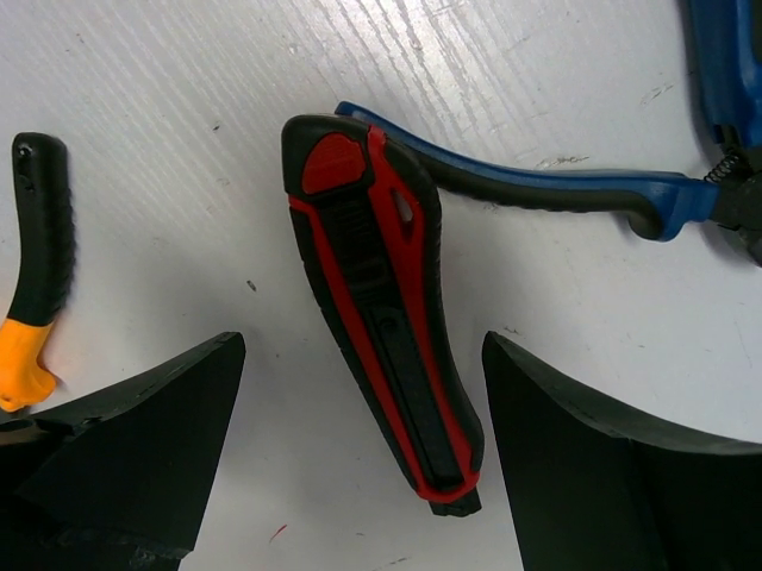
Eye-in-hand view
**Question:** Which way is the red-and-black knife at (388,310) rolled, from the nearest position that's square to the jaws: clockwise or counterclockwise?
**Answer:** CCW

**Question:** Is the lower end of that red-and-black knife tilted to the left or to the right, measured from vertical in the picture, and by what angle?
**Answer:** 18° right

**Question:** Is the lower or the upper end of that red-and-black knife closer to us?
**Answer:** upper

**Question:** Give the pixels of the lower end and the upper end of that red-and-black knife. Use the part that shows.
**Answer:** (455,518) and (323,108)

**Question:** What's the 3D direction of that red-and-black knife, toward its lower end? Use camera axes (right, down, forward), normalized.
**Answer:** x=0.27, y=0.84, z=0.48

